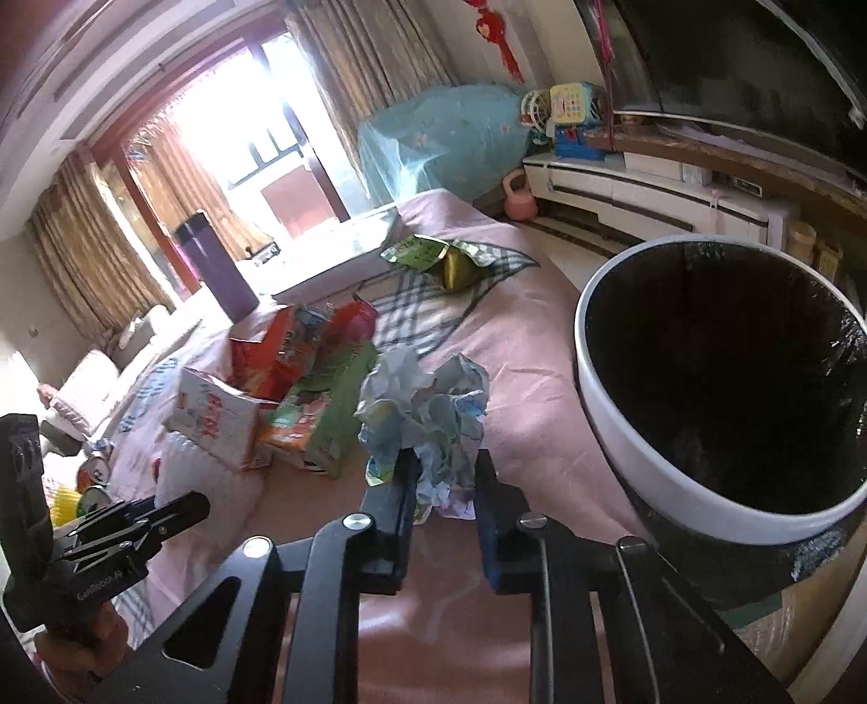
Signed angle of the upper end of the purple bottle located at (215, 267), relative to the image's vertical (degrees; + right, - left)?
-31
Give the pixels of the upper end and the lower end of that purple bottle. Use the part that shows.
(188, 217) and (246, 316)
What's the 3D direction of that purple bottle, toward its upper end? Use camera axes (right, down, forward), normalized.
x=-0.36, y=-0.77, z=-0.53
